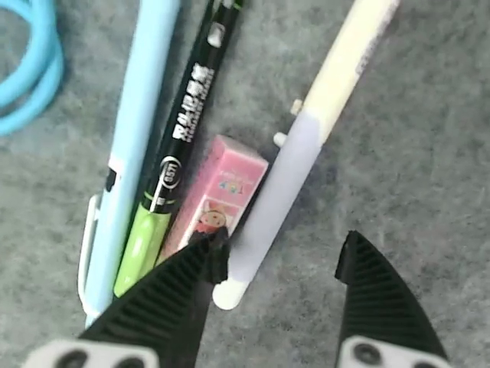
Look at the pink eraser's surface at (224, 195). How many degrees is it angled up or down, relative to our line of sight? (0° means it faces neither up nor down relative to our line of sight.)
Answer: down by 24 degrees
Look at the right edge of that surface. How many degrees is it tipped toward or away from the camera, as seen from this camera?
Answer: away by 3 degrees
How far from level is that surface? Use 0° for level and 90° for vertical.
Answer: 7 degrees
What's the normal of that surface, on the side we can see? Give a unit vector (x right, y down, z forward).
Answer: [0.10, 0.38, -0.92]
